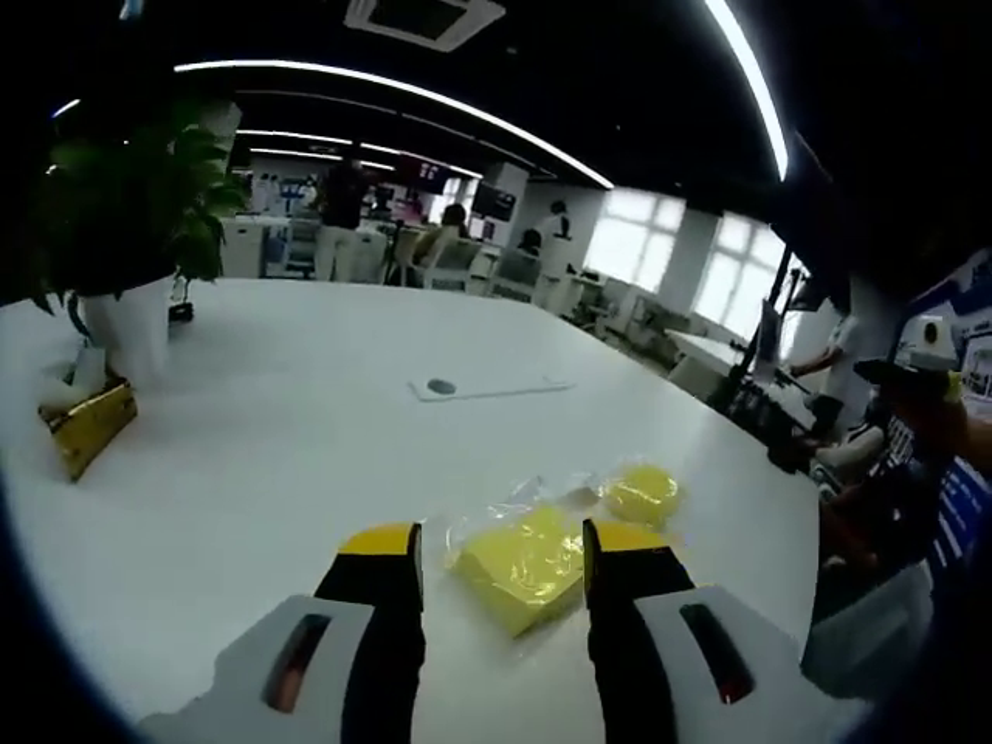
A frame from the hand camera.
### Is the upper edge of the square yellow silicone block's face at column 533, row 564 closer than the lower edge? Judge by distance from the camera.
No

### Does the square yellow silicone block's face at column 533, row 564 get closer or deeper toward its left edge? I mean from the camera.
Closer

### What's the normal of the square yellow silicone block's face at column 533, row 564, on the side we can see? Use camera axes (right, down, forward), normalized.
(0.24, -0.89, -0.38)

